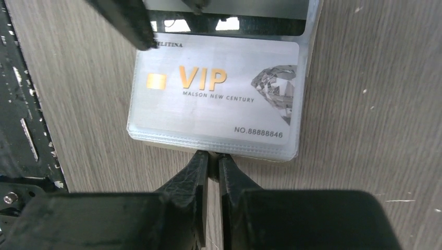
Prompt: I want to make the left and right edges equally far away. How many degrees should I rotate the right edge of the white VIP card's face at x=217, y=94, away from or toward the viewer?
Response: Turn it 8° away from the viewer.

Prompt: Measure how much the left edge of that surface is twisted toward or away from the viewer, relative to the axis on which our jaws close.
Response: 8° away.

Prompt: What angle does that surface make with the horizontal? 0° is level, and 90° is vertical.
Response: 22°.

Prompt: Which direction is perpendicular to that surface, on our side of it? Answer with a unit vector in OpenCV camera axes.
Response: (-0.13, 0.00, -0.99)

